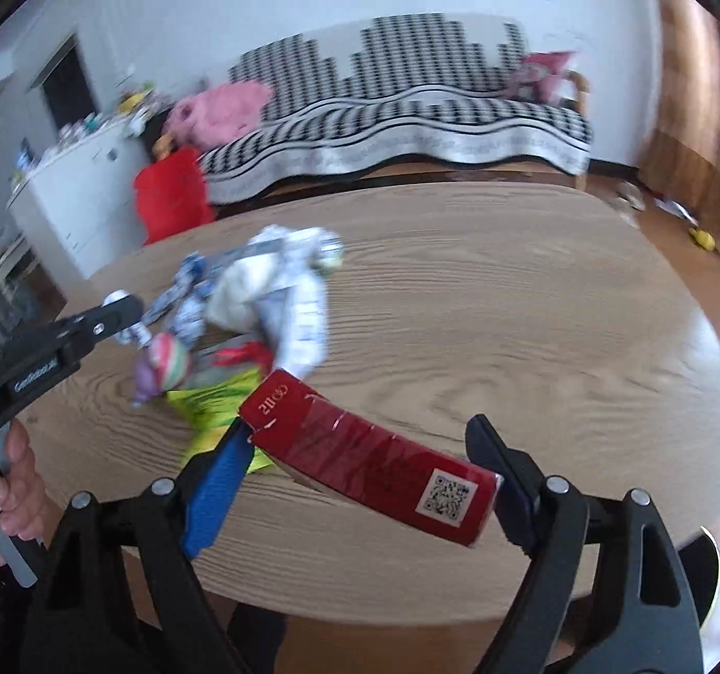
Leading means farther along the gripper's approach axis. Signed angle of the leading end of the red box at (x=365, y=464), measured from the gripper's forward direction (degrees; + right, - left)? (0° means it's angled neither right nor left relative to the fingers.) -61
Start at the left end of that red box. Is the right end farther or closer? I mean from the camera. closer
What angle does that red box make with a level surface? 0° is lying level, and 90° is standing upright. 2°
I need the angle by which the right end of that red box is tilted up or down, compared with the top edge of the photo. down by 26°
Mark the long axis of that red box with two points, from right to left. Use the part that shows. (x=490, y=516) and (x=245, y=399)
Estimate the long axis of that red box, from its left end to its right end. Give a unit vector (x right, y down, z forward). (0.86, 0.29, -0.42)
